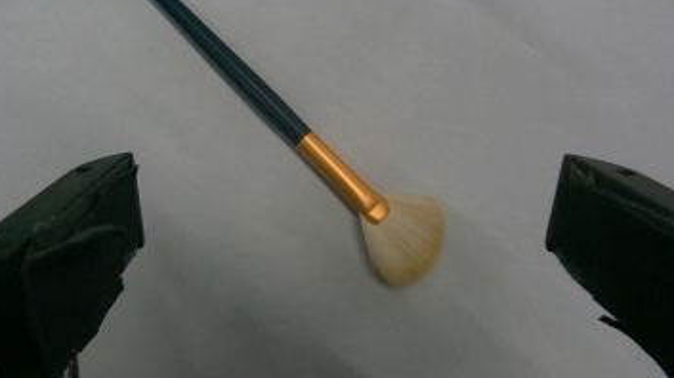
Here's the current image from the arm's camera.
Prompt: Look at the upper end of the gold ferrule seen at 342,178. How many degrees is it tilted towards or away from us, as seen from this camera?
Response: 1 degree towards.

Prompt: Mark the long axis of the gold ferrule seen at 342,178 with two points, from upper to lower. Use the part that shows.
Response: 303,139 and 382,219

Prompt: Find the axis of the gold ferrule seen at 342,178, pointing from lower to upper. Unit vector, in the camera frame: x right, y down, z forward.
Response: (-0.70, -0.71, -0.03)

